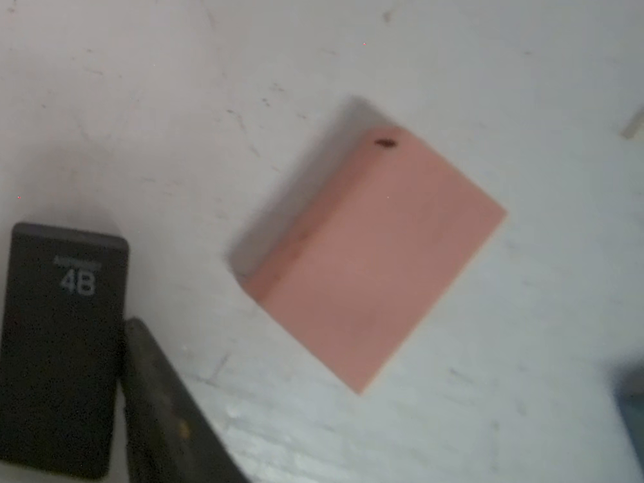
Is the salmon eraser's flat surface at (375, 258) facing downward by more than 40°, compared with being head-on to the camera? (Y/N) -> N
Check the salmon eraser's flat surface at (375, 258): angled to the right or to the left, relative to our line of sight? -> To the right.
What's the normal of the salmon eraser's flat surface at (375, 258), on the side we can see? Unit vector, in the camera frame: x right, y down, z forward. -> (0.46, 0.22, -0.86)
